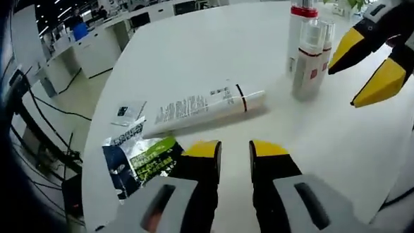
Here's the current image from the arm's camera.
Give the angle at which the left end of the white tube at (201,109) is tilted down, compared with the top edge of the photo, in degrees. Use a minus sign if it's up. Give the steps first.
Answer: Ends: left (139,125); right (263,89)
Result: 16
